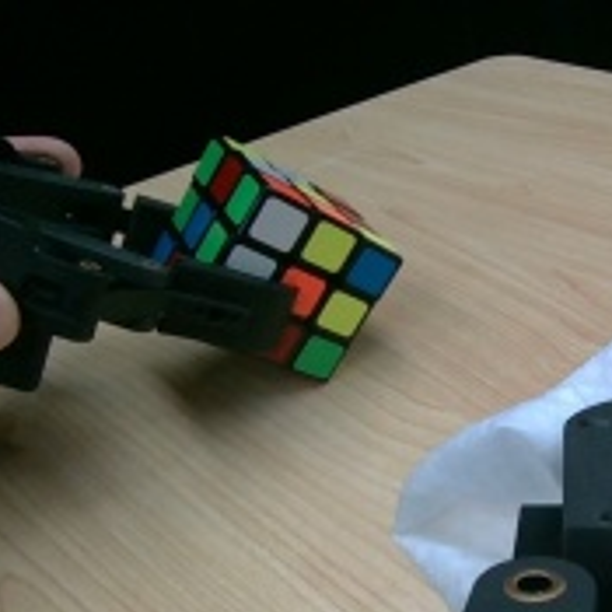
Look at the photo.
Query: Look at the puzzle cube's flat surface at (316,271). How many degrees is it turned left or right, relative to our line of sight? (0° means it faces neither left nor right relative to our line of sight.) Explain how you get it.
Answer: Normal (right, down, forward): x=0.23, y=0.38, z=-0.89
Result: 15 degrees right
